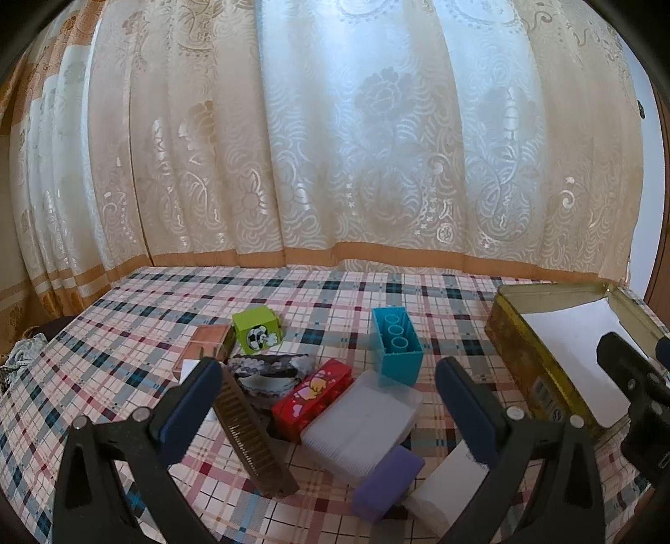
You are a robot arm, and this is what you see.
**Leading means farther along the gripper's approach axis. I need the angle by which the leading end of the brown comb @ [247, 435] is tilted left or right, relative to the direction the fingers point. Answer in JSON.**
{"direction": "left", "degrees": 34}

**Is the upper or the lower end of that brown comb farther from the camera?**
upper

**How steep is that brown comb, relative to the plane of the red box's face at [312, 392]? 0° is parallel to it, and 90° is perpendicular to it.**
12°

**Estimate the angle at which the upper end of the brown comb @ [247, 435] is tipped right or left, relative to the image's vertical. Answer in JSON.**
{"direction": "left", "degrees": 25}

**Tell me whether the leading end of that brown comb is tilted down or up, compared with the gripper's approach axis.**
up

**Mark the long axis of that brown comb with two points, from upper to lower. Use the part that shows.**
[220, 367] and [280, 499]

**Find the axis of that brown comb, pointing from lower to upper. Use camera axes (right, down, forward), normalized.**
[-0.53, -0.56, 0.64]

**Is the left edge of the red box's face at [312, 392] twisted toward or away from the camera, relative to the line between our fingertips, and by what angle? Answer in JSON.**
{"direction": "none", "degrees": 0}

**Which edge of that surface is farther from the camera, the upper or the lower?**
upper

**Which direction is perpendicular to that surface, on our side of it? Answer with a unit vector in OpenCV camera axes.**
[0.02, -0.89, -0.45]

